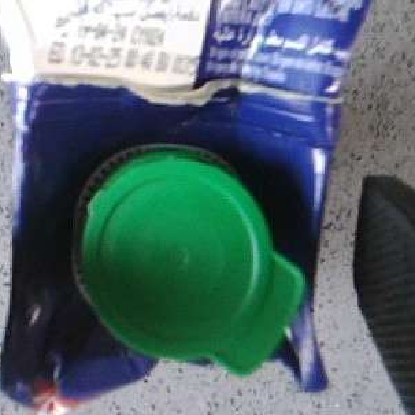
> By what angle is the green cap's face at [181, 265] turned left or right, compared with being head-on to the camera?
4 degrees left
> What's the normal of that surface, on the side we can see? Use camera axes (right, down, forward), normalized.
(-0.04, 0.00, -1.00)
